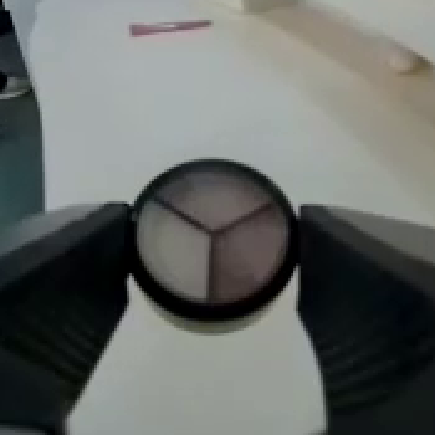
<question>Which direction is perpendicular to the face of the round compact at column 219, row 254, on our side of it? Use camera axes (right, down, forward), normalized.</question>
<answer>(0.16, -0.18, -0.97)</answer>
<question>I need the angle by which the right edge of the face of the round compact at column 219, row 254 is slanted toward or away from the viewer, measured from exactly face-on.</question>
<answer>away by 10 degrees</answer>
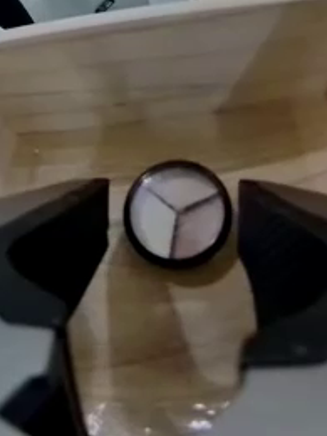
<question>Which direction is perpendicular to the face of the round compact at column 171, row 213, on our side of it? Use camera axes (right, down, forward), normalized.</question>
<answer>(0.01, 0.11, -0.99)</answer>
